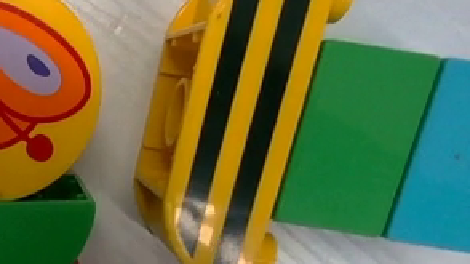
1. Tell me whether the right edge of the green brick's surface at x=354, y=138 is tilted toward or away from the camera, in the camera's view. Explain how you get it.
Normal (right, down, forward): [0.31, 0.07, -0.95]
Result: away from the camera
